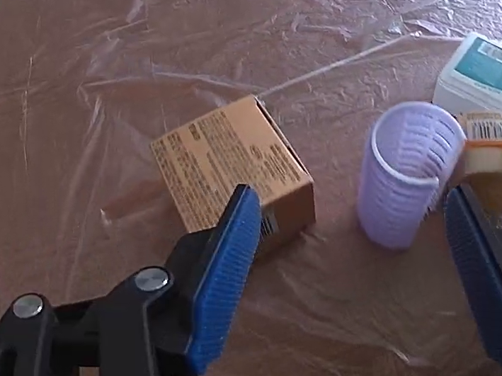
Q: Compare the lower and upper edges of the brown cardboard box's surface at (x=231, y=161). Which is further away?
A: Upper.
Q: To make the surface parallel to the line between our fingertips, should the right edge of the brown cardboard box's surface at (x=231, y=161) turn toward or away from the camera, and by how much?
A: 0 degrees.
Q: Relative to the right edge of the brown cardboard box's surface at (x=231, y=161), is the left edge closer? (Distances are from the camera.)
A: Nope.
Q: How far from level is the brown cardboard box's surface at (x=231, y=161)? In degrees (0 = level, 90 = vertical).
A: 1 degree.
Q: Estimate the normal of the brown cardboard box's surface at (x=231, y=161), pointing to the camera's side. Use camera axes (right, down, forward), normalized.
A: x=-0.17, y=-0.47, z=-0.87
